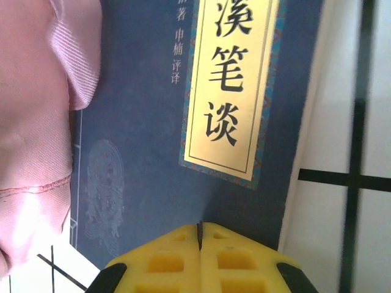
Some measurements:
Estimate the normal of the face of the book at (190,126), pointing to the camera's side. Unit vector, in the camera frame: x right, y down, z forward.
(-0.58, 0.07, -0.81)
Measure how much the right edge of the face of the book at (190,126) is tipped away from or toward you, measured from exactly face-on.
toward by 37°
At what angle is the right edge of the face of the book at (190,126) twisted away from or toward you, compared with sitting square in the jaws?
toward by 35°
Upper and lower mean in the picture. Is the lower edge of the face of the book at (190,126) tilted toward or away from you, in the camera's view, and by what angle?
0°
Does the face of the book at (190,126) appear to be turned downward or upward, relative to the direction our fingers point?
up
